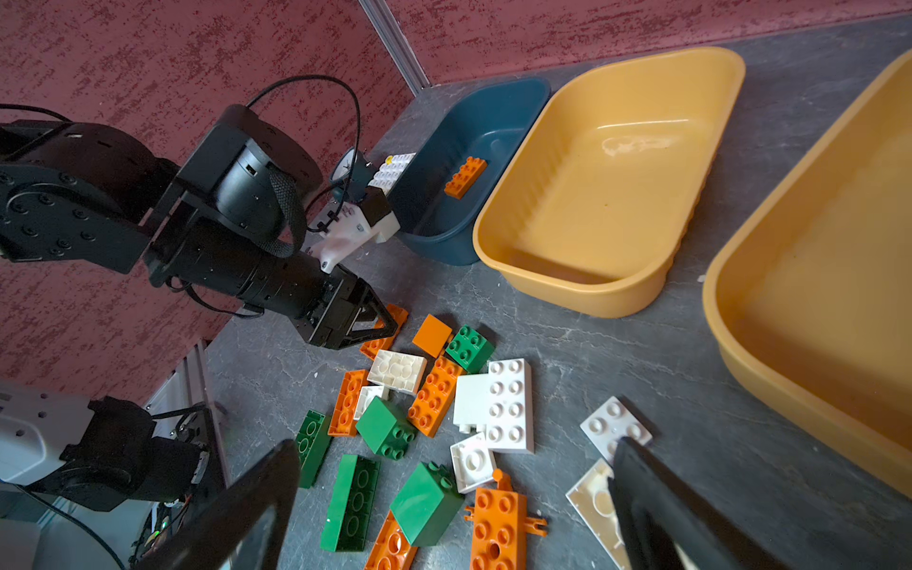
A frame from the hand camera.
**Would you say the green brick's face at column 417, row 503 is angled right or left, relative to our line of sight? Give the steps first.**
Normal (right, down, forward): [-0.48, -0.54, -0.70]
Result: Left.

